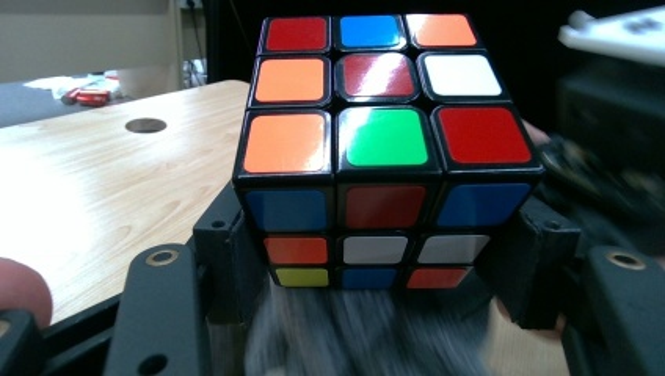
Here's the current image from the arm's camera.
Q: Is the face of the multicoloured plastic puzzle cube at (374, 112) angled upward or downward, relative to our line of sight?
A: up
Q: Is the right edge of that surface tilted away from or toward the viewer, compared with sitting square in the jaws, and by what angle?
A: 2° toward
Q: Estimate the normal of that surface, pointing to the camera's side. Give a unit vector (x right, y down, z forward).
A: [-0.04, -0.52, -0.85]
